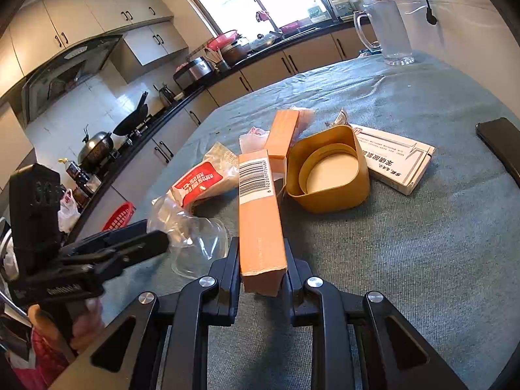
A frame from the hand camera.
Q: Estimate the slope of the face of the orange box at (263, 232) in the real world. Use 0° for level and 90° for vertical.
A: 16°
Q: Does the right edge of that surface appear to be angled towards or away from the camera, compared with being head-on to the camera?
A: towards the camera
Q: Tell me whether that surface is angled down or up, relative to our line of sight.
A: up
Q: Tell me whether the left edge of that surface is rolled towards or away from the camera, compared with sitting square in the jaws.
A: away from the camera
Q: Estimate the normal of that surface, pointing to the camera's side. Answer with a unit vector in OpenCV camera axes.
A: (-0.19, -0.70, -0.69)
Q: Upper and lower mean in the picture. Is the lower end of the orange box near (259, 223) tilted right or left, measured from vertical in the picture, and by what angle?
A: 4° right
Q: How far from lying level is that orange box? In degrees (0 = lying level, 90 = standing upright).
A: 3°
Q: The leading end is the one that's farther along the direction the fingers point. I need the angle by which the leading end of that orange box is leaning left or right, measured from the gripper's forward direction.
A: 3° left
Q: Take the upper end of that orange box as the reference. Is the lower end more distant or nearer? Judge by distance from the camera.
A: nearer
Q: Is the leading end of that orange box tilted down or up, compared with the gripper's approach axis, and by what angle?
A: 29° up
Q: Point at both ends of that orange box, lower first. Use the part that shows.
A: (264, 296) and (254, 149)
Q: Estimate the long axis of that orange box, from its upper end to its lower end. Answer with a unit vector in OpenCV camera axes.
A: (0.06, 0.70, -0.71)
